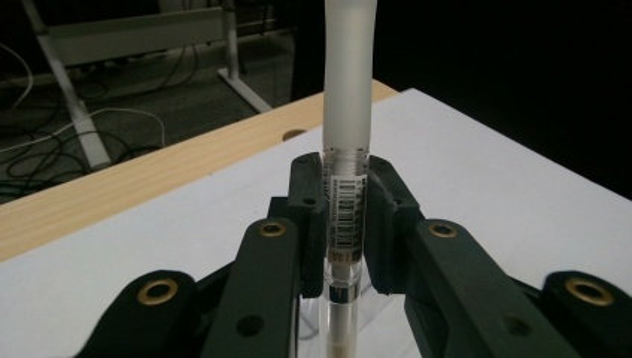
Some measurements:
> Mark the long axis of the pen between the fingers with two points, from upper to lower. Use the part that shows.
(352, 0) and (340, 357)
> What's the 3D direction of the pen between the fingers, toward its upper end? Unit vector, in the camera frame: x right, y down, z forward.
[0.01, -0.97, -0.23]
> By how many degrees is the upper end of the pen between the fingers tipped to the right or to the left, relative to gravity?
left by 12°
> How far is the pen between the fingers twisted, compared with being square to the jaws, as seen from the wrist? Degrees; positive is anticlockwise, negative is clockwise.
-1
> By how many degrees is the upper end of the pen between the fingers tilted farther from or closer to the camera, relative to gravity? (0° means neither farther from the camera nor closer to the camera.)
farther by 29°
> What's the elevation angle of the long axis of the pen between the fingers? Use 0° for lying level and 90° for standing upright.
59°
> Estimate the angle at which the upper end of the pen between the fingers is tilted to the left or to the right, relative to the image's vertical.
right by 2°
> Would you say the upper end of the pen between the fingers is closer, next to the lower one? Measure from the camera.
yes
